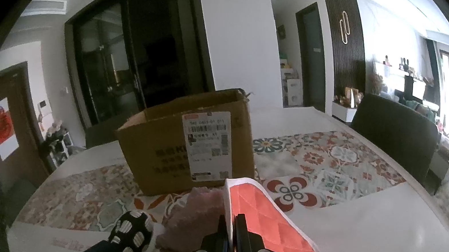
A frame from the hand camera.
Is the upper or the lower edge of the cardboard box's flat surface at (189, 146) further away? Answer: Lower
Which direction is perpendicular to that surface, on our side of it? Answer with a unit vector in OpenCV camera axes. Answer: x=0.04, y=0.34, z=-0.94
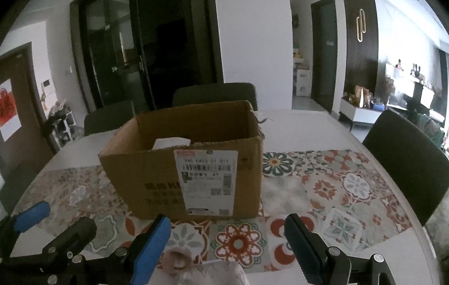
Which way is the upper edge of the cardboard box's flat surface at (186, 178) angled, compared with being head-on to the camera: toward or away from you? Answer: Toward
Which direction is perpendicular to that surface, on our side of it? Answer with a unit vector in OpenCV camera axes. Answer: x=-0.01, y=0.52, z=-0.85
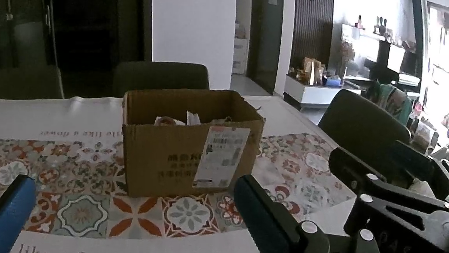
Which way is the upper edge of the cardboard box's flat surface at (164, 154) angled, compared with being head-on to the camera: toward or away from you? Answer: Toward
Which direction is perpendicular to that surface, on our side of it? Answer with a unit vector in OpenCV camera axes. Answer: x=0.33, y=0.50, z=-0.80
